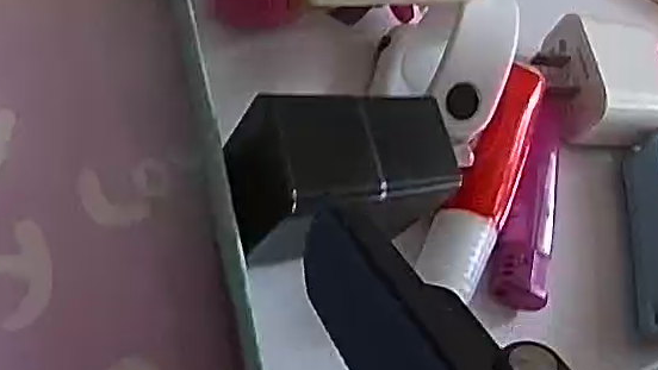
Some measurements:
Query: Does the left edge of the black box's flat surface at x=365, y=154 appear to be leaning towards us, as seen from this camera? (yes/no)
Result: yes
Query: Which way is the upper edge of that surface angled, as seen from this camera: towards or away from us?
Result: away
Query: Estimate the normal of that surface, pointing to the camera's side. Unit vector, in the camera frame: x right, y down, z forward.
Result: (0.46, -0.39, -0.80)
